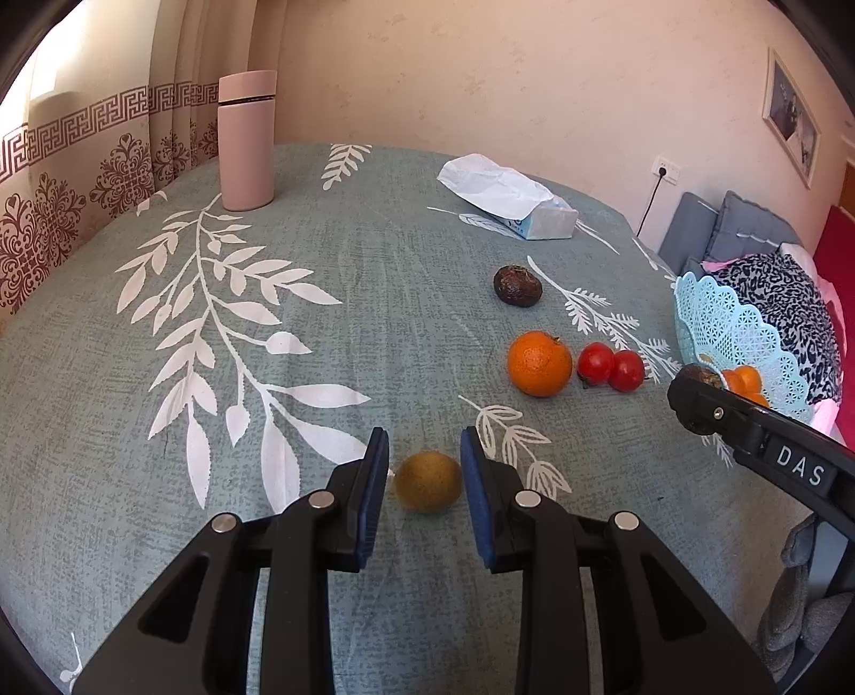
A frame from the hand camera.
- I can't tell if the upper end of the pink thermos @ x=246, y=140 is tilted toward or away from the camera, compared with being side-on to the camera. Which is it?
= toward
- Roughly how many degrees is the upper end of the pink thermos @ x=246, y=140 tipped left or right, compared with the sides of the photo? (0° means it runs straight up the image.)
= 2 degrees right
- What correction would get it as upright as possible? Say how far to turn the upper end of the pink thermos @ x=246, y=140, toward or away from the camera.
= 0 degrees
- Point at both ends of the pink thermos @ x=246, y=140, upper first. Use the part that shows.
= x=252, y=70 and x=247, y=210
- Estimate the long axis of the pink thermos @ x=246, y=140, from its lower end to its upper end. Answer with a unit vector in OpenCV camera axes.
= [0.22, -0.70, -0.68]
